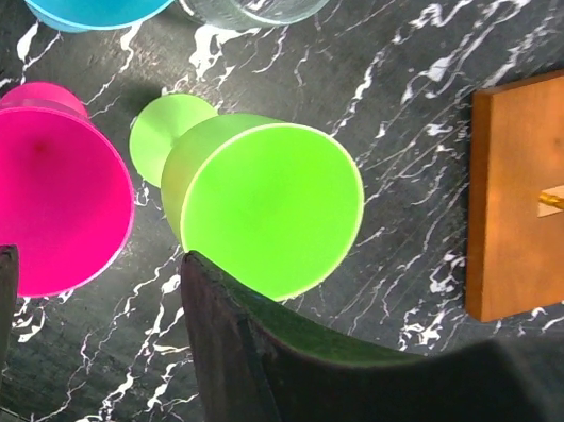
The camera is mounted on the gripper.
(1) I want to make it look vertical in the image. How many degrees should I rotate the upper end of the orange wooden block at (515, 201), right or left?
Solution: 0°
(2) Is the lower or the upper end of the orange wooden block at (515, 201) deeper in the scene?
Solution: Lower
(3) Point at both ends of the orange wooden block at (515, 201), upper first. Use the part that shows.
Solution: (515, 78) and (514, 325)
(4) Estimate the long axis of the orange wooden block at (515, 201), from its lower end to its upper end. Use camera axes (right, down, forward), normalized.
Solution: (-0.15, -0.89, -0.42)
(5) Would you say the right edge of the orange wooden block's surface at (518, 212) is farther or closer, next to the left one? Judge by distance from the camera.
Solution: Farther
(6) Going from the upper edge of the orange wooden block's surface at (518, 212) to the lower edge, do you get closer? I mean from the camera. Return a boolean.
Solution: False
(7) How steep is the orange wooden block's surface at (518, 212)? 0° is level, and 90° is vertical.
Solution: 0°
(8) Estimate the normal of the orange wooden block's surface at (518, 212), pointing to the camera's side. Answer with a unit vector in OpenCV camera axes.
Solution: (0.43, 0.33, -0.84)
